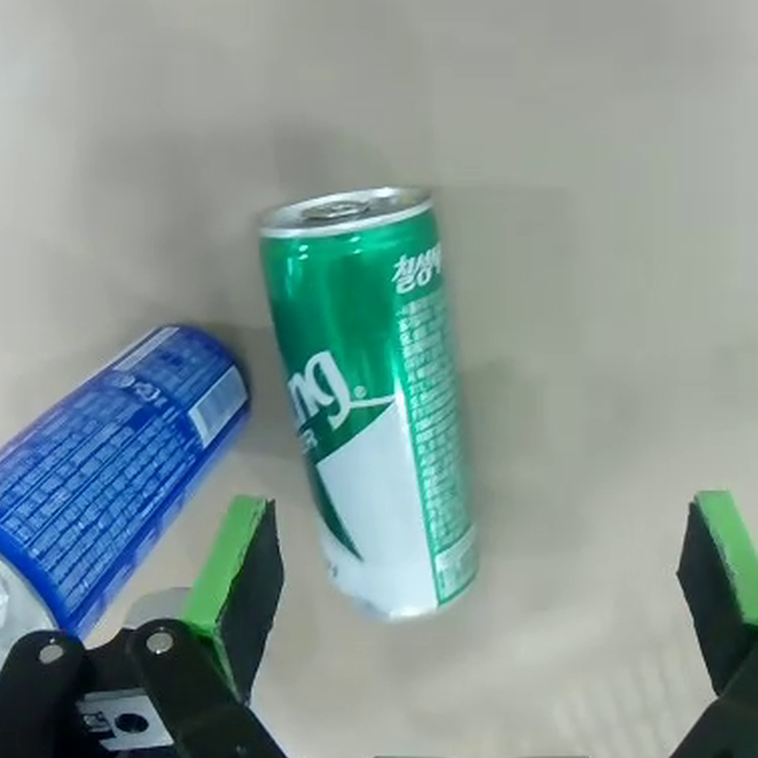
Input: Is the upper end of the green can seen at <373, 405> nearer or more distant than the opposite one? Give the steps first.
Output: Ends: upper <333, 194>; lower <417, 615>
Axis, lower to upper (right, down, forward): [-0.17, -0.91, -0.38]
Result: nearer
